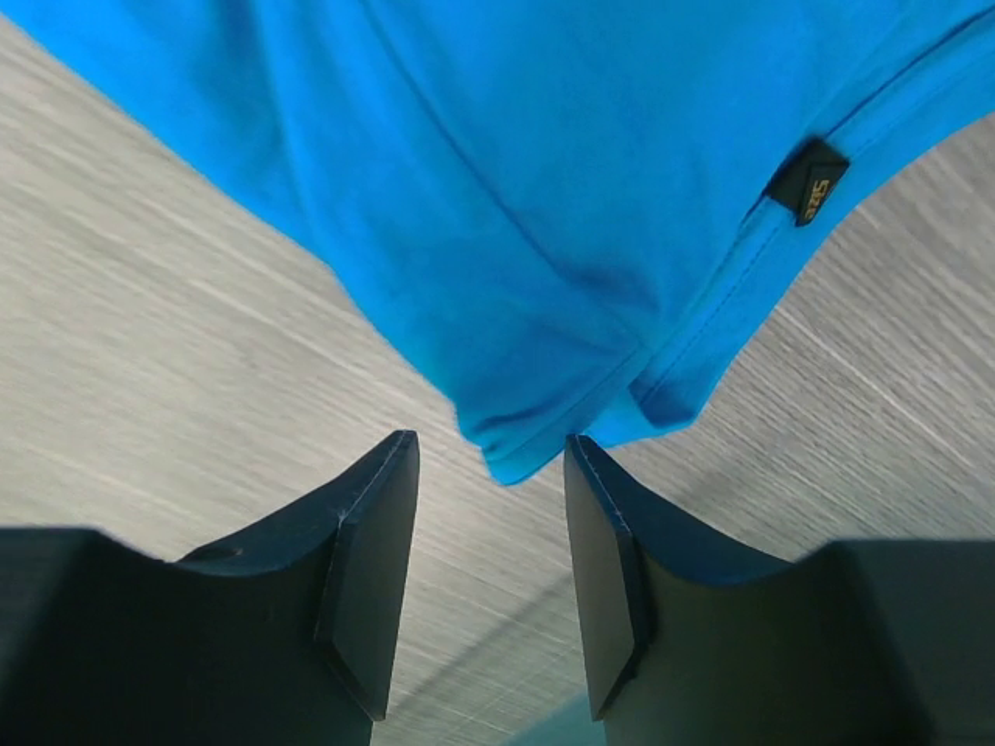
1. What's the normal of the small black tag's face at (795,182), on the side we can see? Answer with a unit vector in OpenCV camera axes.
(-0.05, 0.59, -0.81)
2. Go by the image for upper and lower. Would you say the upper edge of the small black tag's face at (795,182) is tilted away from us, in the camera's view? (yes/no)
no
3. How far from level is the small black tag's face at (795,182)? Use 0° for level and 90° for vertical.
6°
